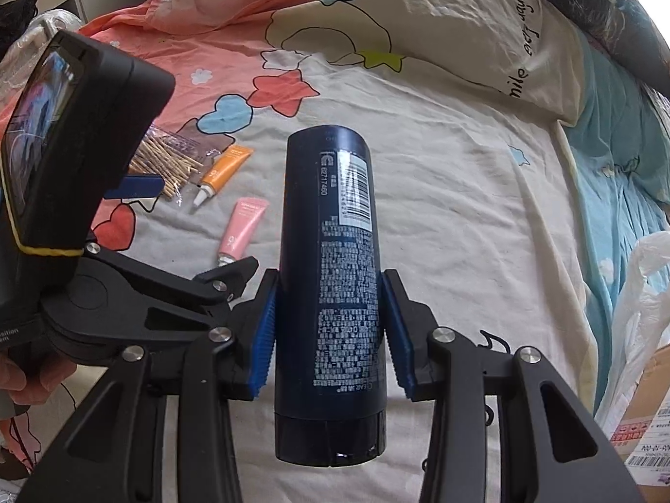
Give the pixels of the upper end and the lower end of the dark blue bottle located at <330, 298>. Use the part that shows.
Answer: <324, 125> and <337, 466>
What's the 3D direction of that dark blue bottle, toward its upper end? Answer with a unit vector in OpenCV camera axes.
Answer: [-0.04, -0.95, 0.32]
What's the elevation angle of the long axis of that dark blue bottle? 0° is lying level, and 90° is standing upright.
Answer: 5 degrees
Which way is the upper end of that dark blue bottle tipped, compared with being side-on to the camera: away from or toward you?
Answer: away
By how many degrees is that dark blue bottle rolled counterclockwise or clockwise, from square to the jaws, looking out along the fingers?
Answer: CCW by 3 degrees
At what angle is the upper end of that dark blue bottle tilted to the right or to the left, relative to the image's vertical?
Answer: left by 2 degrees
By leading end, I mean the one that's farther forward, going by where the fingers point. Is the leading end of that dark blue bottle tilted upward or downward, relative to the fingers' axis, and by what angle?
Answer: up by 47 degrees
